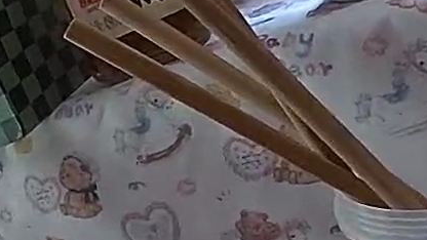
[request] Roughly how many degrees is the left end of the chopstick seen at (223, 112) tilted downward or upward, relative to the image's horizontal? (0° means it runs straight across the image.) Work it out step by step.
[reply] Ends: left (68, 26); right (379, 201)
Result: 29° up
